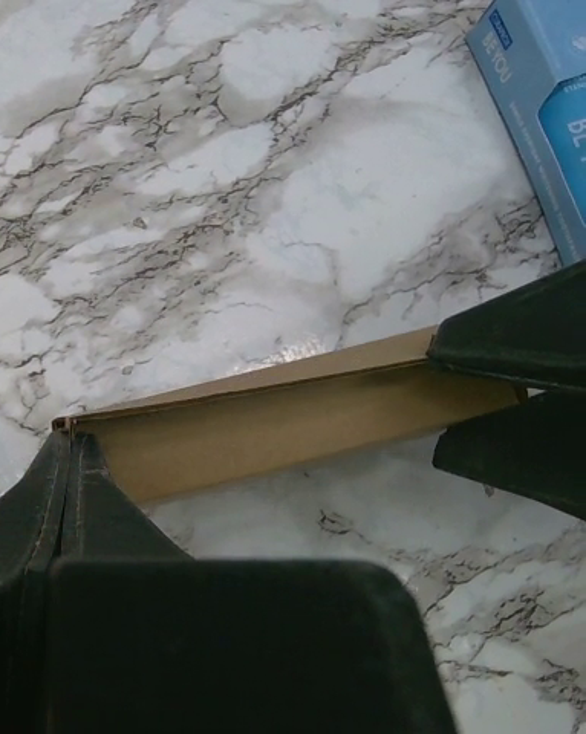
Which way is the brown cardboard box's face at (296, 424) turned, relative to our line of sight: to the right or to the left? Right.
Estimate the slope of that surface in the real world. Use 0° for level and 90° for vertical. 12 deg.
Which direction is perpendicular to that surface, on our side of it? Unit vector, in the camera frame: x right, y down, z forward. x=0.39, y=-0.11, z=-0.91
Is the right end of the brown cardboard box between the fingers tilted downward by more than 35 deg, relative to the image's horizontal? No.
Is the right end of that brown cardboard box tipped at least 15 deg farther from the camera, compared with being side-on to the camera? Yes.
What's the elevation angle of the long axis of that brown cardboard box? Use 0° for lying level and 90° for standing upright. 1 deg.
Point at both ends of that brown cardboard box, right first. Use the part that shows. (513, 364) and (63, 472)
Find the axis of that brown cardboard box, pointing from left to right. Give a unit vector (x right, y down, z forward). x=0.89, y=-0.21, z=0.40
